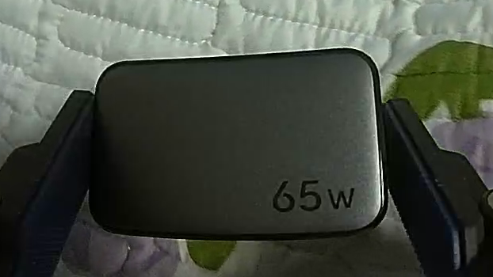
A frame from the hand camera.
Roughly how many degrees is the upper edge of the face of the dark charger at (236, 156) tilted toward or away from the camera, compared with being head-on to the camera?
Away from the camera by 3°.

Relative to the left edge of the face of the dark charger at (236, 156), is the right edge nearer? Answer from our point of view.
Yes.

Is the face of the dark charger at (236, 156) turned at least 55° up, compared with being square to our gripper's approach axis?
No.

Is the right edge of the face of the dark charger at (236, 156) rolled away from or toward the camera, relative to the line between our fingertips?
Toward the camera.

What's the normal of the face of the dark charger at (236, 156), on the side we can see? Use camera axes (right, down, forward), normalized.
(-0.20, -0.08, -0.98)

